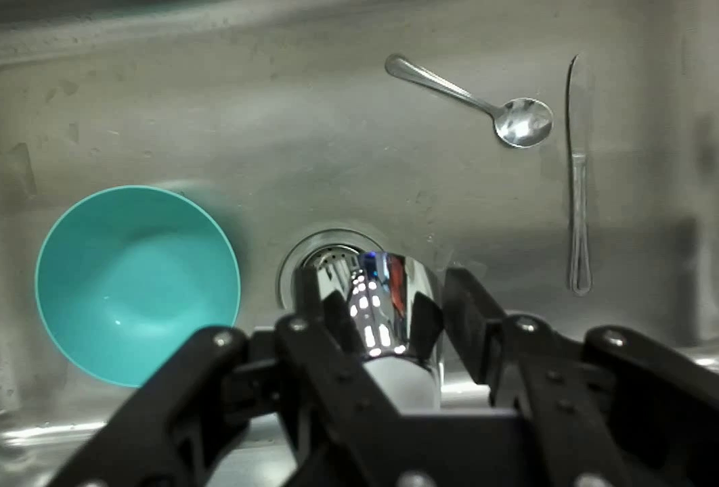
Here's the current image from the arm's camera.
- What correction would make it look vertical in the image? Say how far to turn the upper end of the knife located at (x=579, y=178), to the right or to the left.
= 0 deg
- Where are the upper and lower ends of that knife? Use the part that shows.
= (x=579, y=54) and (x=579, y=295)
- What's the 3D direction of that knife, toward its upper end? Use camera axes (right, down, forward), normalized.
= [-0.06, -0.99, -0.14]
